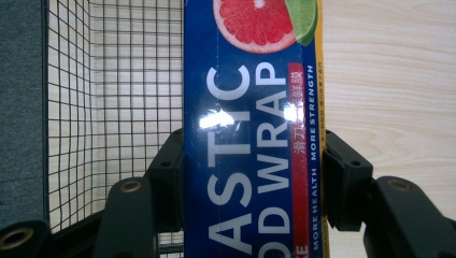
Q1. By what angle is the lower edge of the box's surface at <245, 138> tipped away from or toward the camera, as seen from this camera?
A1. Toward by 2 deg.

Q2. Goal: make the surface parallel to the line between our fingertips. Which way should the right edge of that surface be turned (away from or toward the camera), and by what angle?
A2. Turn it away from the camera by 1 deg.

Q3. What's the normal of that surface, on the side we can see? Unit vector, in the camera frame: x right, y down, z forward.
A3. (-0.03, -0.07, -1.00)

